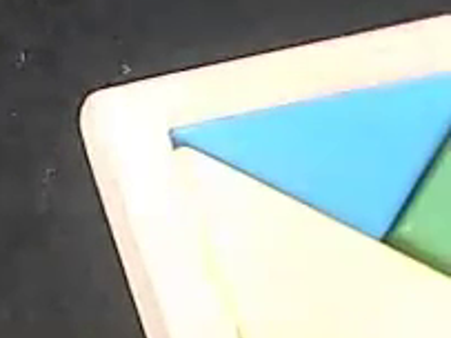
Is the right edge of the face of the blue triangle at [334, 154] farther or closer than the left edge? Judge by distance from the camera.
Farther.
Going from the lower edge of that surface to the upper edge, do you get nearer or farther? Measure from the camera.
Farther.
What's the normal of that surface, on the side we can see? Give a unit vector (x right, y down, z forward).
(0.29, -0.41, -0.86)
